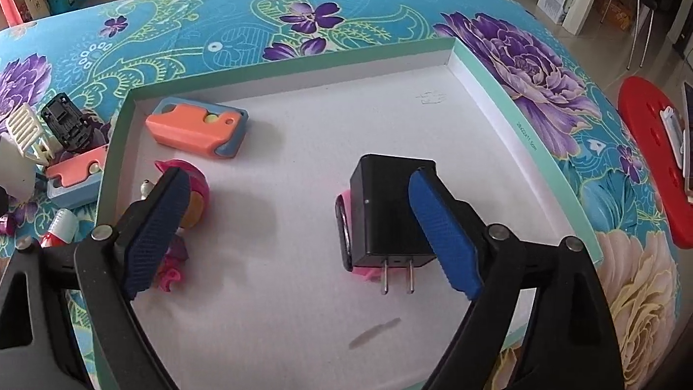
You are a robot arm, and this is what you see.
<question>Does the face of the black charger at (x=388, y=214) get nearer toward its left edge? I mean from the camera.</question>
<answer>Yes</answer>
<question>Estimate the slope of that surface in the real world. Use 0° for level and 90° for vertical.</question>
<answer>7 degrees</answer>
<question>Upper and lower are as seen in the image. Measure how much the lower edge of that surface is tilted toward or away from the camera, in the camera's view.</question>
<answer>Toward the camera by 20 degrees</answer>
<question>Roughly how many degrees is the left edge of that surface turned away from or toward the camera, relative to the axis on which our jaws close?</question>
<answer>Toward the camera by 5 degrees</answer>
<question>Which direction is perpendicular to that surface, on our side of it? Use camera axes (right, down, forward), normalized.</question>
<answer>[0.22, -0.37, -0.90]</answer>
